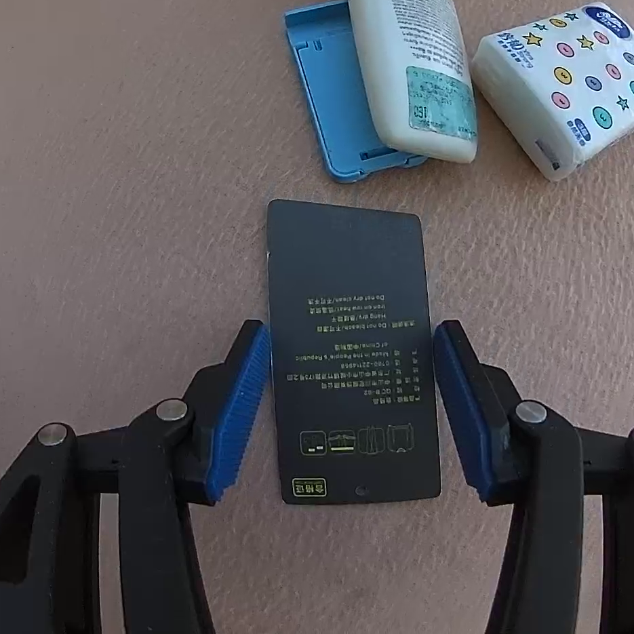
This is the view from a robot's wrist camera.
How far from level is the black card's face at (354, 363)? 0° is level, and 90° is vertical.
1 degree
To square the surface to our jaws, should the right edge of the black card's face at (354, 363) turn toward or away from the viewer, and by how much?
0 degrees
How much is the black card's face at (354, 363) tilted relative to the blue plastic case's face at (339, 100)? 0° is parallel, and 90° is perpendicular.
1 degree
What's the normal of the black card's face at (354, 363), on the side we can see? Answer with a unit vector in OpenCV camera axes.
[-0.08, -0.07, -0.99]
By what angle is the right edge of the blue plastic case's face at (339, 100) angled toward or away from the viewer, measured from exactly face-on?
Toward by 3 degrees
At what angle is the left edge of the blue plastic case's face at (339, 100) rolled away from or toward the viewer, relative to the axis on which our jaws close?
Away by 1 degree
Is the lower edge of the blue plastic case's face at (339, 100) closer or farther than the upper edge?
Closer
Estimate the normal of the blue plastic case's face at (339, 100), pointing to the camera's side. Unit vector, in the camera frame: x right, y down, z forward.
[-0.09, -0.09, -0.99]
